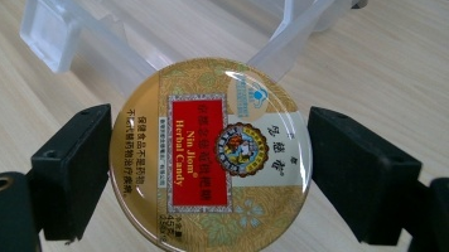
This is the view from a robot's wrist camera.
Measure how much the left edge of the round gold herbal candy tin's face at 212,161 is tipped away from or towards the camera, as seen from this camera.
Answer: Towards the camera by 3°
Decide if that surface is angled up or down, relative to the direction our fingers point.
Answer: Up
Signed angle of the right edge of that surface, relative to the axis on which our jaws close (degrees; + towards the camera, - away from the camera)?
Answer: 4
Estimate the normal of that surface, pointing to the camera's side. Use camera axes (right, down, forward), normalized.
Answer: (0.09, -0.20, -0.98)
